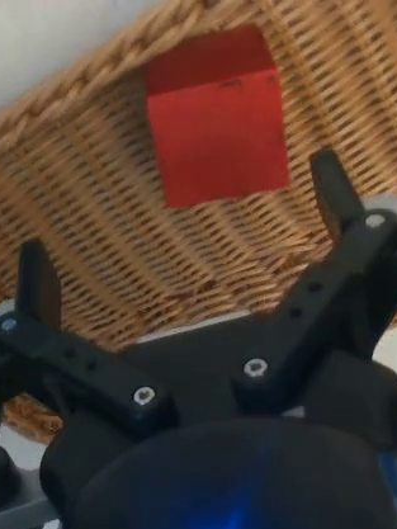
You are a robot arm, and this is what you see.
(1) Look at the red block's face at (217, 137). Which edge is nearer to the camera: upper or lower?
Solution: The upper edge
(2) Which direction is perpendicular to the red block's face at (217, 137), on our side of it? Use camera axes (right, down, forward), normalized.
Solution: [0.08, 0.58, -0.81]
